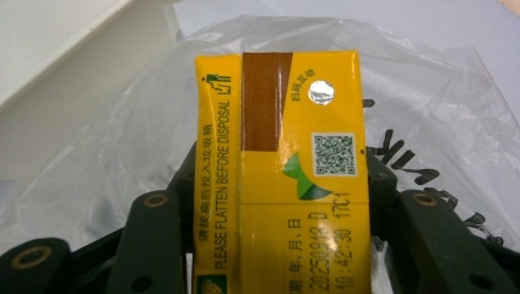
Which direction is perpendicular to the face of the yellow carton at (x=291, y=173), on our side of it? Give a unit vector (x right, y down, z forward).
[-0.04, -0.14, -0.99]
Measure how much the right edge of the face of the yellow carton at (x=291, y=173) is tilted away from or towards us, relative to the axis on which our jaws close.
Towards us by 3°
